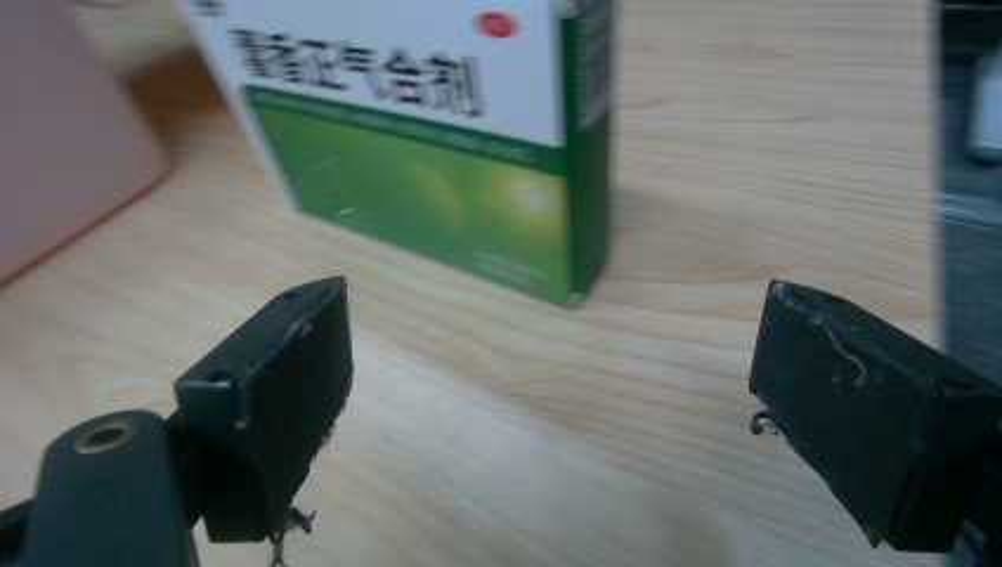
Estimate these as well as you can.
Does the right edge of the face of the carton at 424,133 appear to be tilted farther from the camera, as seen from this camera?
No.
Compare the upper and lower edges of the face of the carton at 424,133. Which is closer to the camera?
Upper.
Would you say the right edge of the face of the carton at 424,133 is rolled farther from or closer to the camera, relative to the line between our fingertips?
Closer.
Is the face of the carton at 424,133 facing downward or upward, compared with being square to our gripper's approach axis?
Down.
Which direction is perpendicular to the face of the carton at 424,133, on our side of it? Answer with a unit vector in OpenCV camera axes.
[-0.53, 0.64, -0.56]
